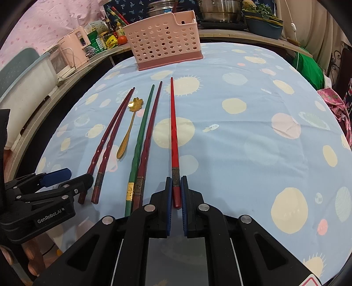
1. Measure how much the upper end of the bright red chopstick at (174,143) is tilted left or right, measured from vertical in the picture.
3 deg left
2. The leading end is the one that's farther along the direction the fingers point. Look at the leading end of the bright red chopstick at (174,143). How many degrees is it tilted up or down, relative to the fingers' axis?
38 deg up
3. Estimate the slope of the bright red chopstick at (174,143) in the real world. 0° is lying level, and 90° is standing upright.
2 deg
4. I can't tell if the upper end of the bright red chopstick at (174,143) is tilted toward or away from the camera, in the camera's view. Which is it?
Away from the camera
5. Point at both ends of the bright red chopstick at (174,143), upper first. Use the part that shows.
(171,77) and (177,209)
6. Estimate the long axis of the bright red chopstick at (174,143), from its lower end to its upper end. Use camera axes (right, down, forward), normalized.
[-0.04, -0.77, 0.63]
